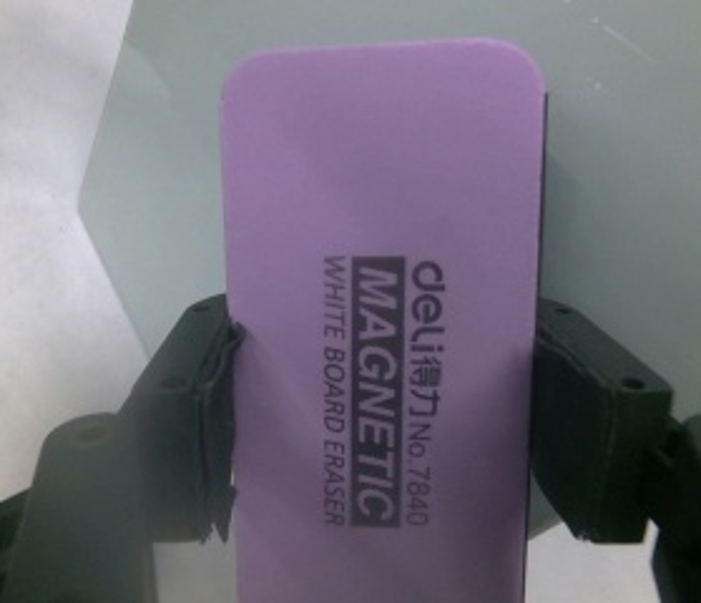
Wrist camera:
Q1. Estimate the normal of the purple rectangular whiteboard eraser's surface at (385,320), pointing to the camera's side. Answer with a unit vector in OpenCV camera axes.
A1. [-0.11, 0.11, -0.99]

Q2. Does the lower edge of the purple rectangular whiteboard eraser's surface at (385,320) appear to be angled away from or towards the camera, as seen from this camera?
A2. Away

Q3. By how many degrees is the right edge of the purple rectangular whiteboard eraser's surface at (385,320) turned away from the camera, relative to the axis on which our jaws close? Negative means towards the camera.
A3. -9

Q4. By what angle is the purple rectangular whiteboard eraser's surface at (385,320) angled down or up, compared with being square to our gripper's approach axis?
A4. Up by 12 deg

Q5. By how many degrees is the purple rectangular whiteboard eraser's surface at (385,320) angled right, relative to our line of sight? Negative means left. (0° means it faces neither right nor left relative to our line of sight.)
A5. -3

